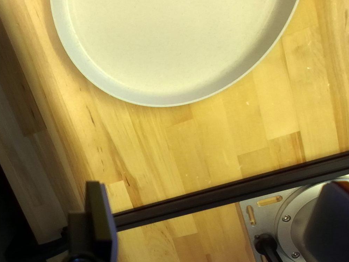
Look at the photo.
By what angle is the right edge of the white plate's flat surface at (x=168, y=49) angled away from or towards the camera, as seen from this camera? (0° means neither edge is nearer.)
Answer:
Away from the camera by 4°.
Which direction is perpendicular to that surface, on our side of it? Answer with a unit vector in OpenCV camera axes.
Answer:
(0.09, 0.25, -0.97)
